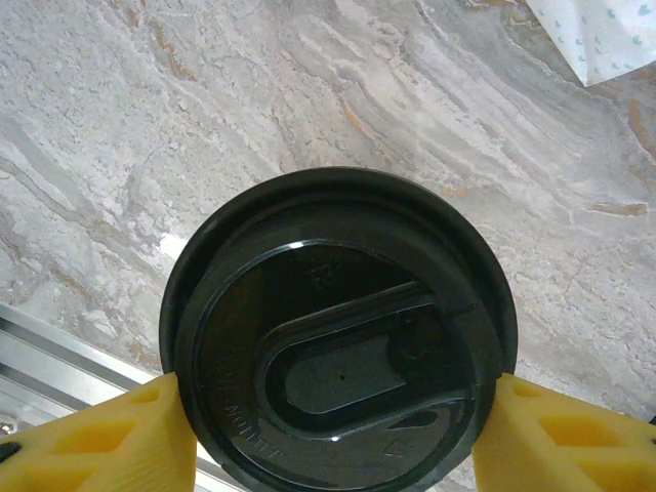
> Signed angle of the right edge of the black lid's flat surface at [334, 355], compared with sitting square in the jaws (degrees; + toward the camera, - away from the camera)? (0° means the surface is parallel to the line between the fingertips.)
6
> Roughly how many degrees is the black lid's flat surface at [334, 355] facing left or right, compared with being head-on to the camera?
Left by 6°.
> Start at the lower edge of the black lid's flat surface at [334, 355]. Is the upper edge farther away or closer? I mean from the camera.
Closer.
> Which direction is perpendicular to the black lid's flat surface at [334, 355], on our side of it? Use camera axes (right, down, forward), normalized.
[-0.12, 0.19, -0.97]
